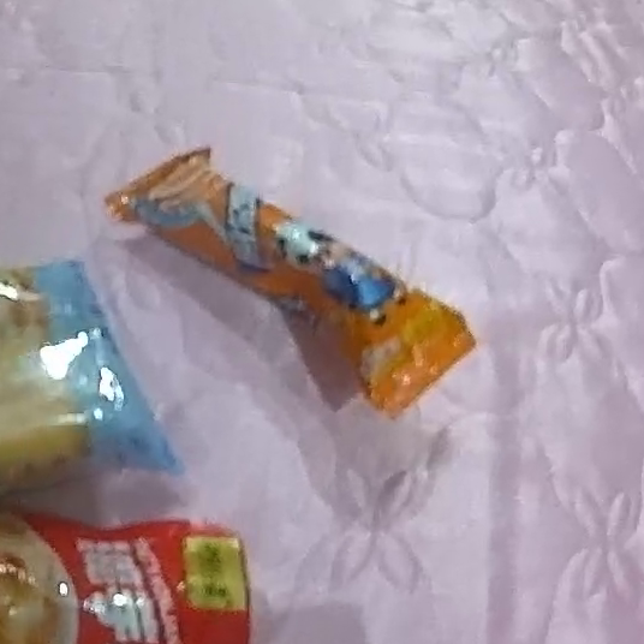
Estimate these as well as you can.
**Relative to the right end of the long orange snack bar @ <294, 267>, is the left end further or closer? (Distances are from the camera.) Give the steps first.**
Ends: left <127, 163>; right <451, 381>
Axis, right to left (right, down, forward): [-0.76, -0.54, 0.35]
Result: further

